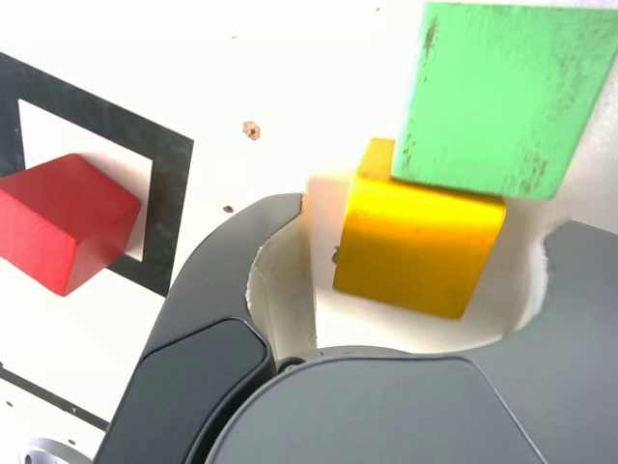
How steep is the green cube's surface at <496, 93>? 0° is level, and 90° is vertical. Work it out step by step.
Normal (right, down, forward): [-0.25, 0.47, -0.85]
Up: [-0.28, 0.47, -0.84]
Result: 2°.

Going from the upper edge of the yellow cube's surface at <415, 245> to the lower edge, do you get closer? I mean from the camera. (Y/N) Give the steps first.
Normal (right, down, forward): [-0.25, 0.44, -0.86]
Result: N

